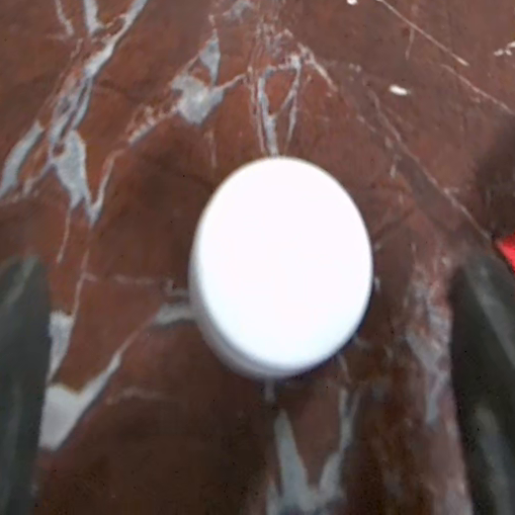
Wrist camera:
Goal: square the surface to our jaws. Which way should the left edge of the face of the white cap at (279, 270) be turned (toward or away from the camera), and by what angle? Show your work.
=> Normal (right, down, forward): x=0.13, y=-0.13, z=-0.98
Line between the fingertips: x=1.00, y=-0.01, z=0.01
Result: Turn it 7 degrees away from the camera.
